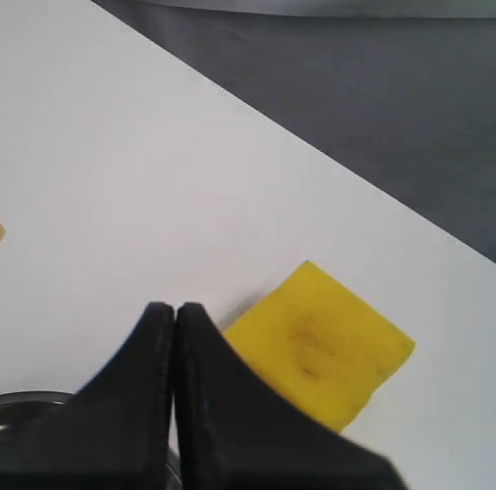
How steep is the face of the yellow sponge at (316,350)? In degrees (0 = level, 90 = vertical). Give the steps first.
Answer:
Normal (right, down, forward): [0.29, -0.65, -0.71]
Up: [0.30, -0.64, -0.71]
Result: 1°
